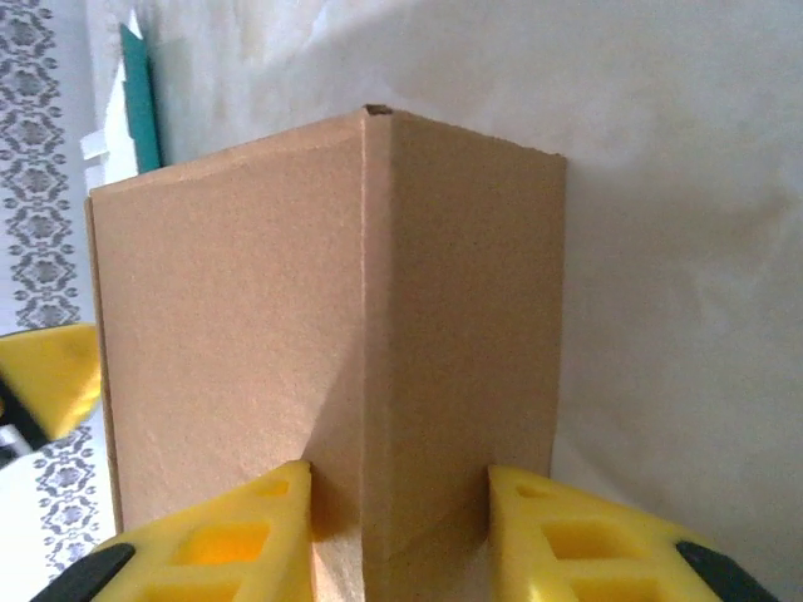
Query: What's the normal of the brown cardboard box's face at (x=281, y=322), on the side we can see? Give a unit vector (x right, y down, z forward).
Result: (-0.72, 0.09, -0.69)
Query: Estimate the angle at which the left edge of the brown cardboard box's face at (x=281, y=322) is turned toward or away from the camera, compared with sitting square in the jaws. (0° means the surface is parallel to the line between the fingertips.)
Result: Away by 46°
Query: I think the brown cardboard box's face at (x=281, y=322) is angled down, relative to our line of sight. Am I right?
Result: Yes
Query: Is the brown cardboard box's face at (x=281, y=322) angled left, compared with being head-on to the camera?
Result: Yes
